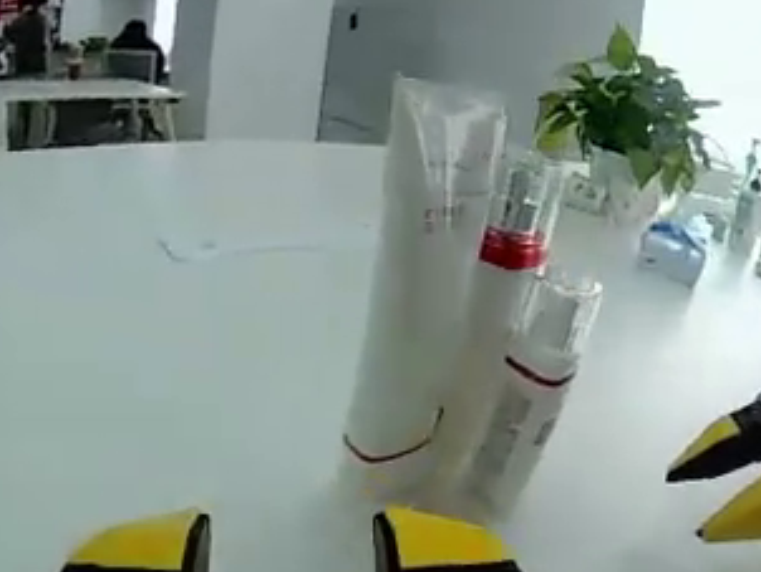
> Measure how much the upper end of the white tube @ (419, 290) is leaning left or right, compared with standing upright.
left by 2°
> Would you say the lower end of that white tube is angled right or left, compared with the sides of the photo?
left
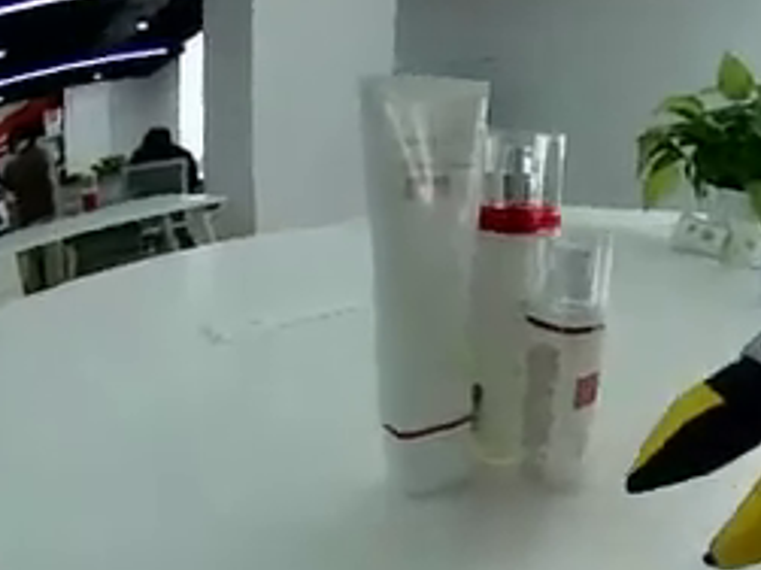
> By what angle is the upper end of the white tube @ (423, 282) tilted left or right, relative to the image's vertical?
0°
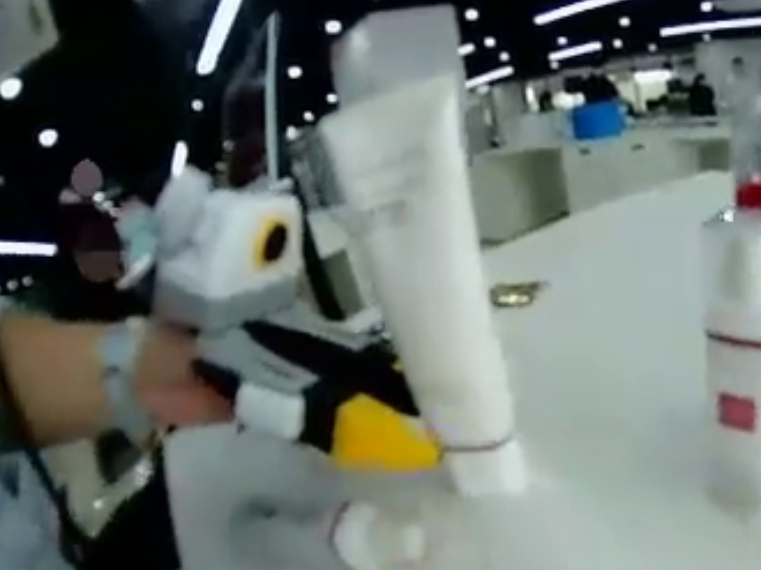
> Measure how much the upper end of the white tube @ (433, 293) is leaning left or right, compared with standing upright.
right by 1°
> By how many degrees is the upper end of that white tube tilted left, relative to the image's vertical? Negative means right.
15
